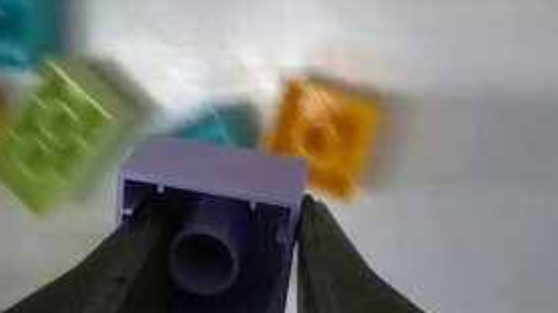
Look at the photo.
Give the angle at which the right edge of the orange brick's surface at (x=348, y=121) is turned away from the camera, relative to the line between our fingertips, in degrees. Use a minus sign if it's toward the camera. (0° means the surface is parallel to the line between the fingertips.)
-14

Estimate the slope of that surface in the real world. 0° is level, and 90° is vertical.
3 deg

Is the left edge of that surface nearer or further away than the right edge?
further away

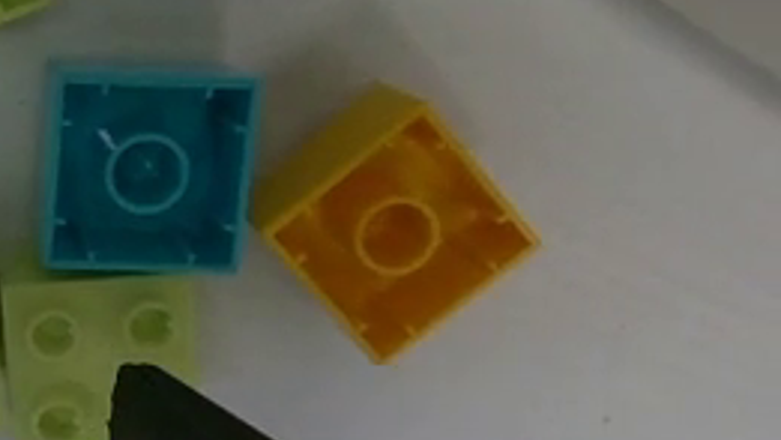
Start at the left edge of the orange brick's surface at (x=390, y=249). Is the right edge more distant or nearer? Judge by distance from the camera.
more distant

